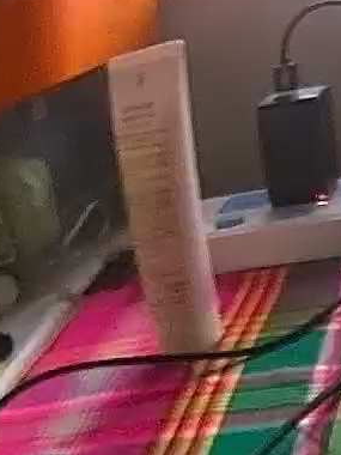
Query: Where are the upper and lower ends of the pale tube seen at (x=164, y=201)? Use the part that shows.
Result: (x=144, y=48) and (x=196, y=354)
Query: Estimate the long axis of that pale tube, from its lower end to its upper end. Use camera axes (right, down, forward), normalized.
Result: [-0.24, -0.95, -0.21]
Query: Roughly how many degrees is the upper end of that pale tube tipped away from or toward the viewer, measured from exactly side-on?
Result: 11 degrees toward
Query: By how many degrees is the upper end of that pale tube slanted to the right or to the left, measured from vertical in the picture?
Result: 10 degrees left
